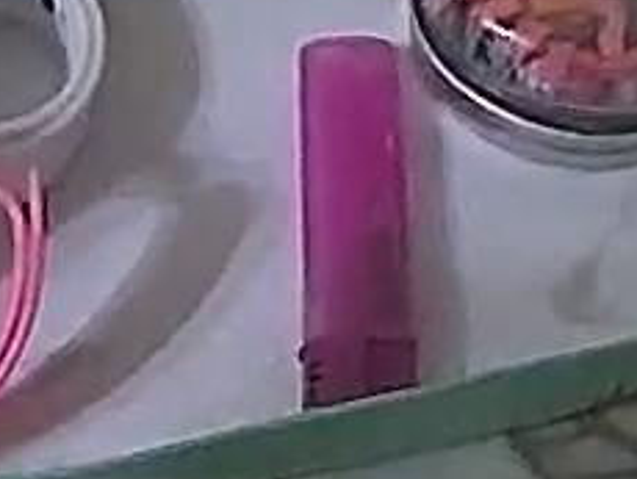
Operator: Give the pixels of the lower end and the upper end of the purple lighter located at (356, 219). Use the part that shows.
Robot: (362, 404) and (347, 33)
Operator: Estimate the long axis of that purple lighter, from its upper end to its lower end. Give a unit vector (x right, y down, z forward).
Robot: (0.03, 0.84, -0.54)
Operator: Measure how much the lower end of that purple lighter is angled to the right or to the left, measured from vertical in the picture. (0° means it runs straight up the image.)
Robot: right by 2°
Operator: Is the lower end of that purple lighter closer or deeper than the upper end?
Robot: closer
